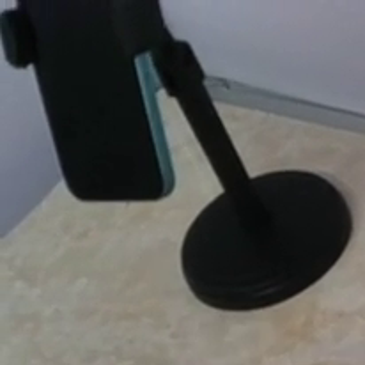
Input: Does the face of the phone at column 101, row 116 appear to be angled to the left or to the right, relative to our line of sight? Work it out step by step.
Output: Normal (right, down, forward): x=-0.63, y=0.35, z=-0.69
Result: to the left
